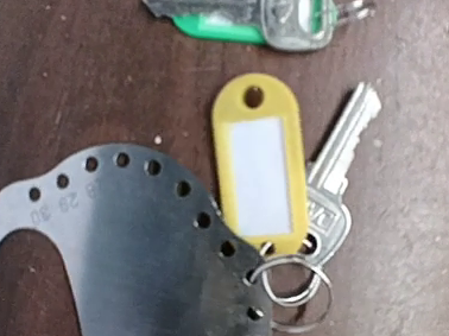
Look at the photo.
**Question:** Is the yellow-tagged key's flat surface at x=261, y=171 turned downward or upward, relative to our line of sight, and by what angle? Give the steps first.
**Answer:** Normal (right, down, forward): [-0.07, -0.01, -1.00]
Result: 0 deg.

